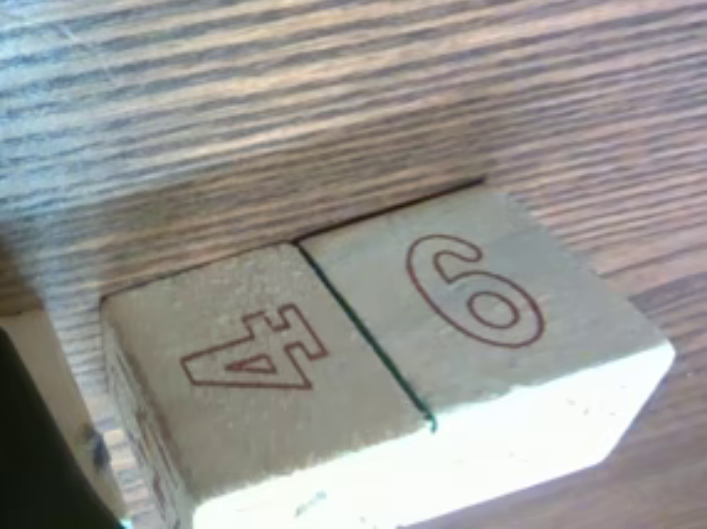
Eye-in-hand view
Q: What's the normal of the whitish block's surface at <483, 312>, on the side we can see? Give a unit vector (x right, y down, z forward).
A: [0.18, -0.63, -0.76]
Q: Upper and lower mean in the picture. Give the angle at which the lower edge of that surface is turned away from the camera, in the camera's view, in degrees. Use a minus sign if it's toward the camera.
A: -38
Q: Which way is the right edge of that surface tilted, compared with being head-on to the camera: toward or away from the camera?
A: away
